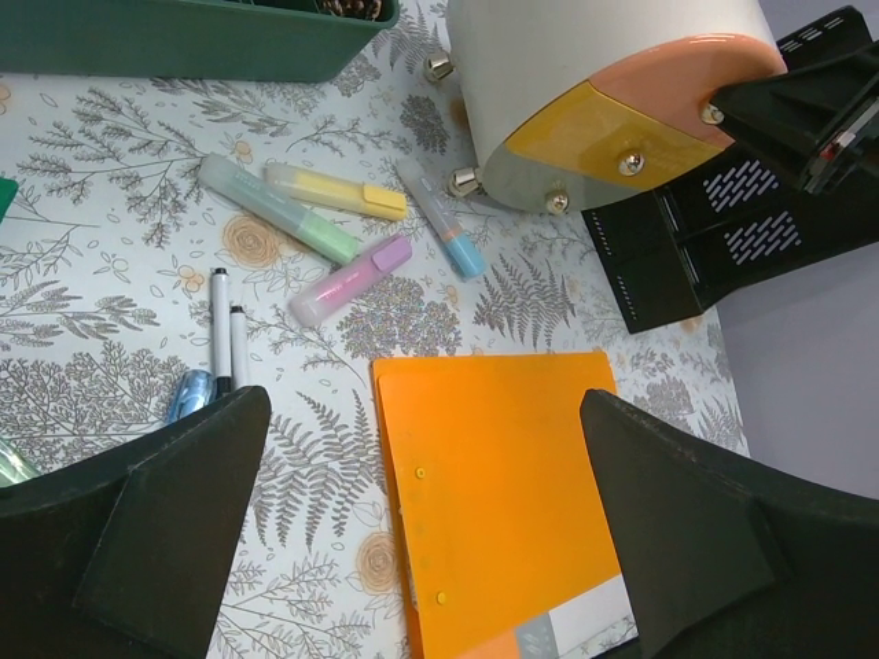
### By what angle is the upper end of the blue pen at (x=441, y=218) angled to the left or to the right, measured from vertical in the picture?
To the left by 32 degrees.

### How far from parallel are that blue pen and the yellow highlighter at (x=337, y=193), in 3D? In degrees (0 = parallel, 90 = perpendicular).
54 degrees.

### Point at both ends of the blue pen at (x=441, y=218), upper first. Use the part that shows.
(x=403, y=158) and (x=478, y=276)

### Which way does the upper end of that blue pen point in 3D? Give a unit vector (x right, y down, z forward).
[-0.54, -0.83, -0.13]

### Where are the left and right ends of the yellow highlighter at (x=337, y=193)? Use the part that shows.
(x=264, y=175) and (x=407, y=210)

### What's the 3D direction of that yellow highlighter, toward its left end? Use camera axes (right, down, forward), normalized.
[-0.81, -0.09, -0.58]

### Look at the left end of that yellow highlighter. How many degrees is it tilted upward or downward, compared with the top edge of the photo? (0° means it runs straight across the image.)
Upward by 14 degrees.

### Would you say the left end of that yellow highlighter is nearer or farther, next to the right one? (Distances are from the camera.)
Nearer.

